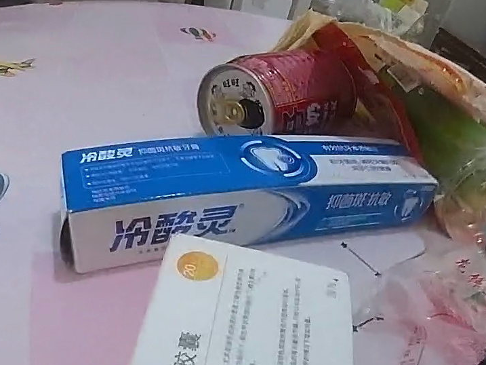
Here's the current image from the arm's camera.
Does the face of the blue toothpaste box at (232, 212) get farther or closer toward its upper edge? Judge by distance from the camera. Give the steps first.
Normal (right, down, forward): (0.38, 0.51, -0.77)
Result: Closer

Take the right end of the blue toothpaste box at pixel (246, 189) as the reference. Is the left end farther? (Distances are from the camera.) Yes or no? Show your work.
Ends: left (57, 211); right (436, 186)
Axis, right to left (right, down, forward): (-0.91, 0.06, -0.40)
Result: No

